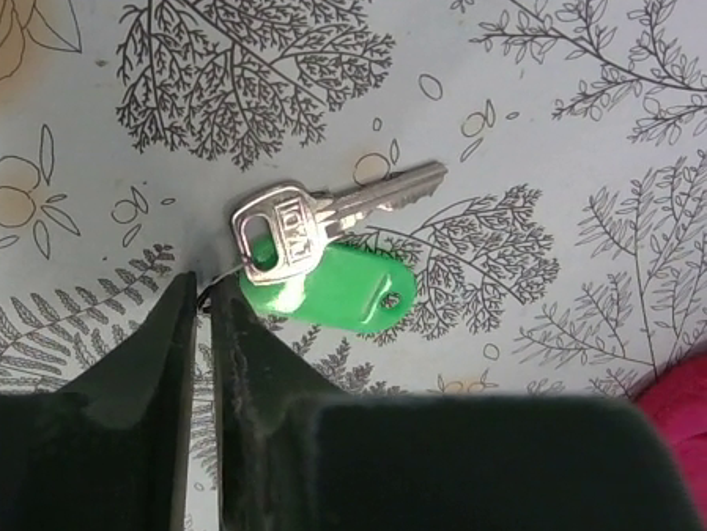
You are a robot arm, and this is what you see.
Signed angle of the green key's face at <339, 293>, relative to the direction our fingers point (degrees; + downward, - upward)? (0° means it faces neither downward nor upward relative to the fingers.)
-22
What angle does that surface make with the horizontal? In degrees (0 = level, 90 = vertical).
6 deg
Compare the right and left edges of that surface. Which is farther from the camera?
The right edge
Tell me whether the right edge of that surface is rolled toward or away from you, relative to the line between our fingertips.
Away from me
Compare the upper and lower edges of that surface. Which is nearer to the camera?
The upper edge
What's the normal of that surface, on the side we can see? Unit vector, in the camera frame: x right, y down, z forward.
x=0.38, y=0.53, z=-0.75
